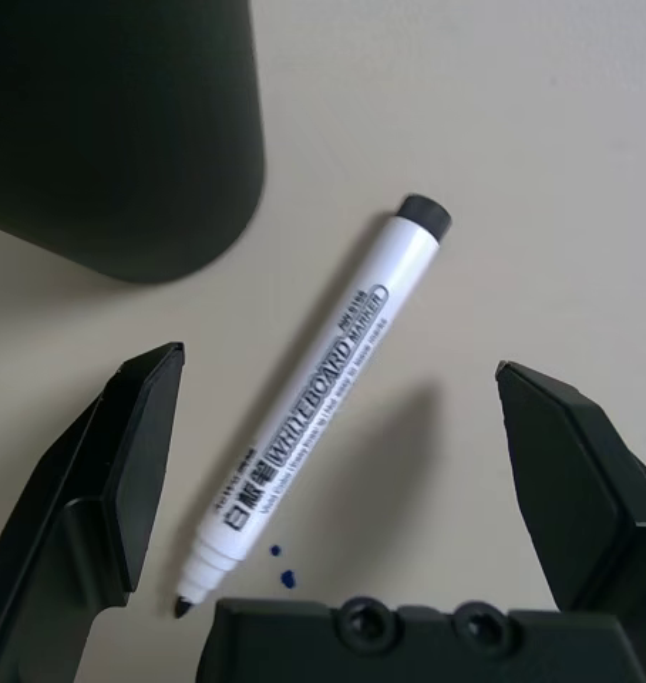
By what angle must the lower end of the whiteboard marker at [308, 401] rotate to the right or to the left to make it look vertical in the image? turn it 32° right
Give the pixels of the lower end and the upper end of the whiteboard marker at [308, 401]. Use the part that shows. [175, 614] and [432, 200]
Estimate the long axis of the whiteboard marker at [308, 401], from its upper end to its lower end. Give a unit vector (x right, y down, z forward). [-0.53, 0.85, -0.09]
